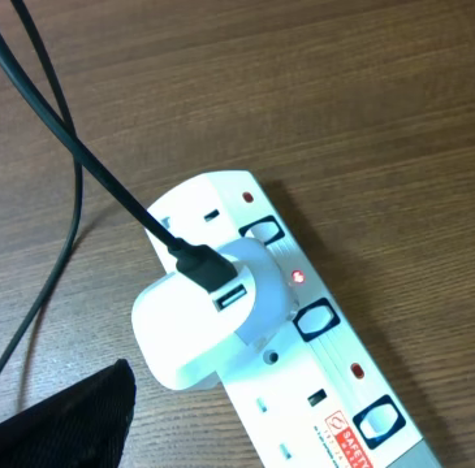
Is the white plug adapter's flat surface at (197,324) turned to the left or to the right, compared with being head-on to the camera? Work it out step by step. Normal (right, down, forward): x=-0.37, y=-0.24, z=-0.90
Result: left
